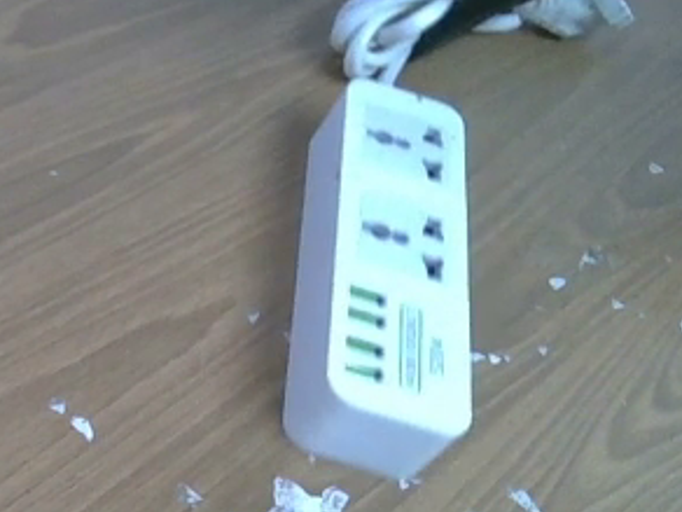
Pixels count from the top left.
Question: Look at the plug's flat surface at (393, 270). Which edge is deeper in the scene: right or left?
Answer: The right edge

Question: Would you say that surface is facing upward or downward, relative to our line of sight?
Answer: Upward

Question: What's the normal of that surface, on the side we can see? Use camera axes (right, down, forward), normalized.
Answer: x=0.41, y=-0.62, z=-0.67

